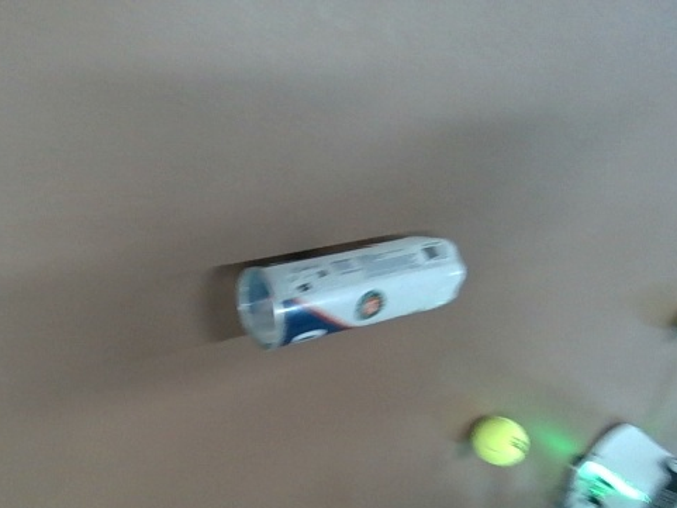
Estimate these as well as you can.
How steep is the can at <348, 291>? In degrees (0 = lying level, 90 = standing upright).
0 deg.
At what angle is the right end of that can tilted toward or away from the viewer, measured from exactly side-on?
Away from the viewer by 35 deg.
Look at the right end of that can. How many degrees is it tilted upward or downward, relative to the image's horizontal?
Upward by 13 deg.
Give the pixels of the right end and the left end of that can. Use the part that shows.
<464, 263> and <239, 317>
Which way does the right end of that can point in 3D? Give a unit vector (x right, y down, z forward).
[0.82, -0.16, 0.55]
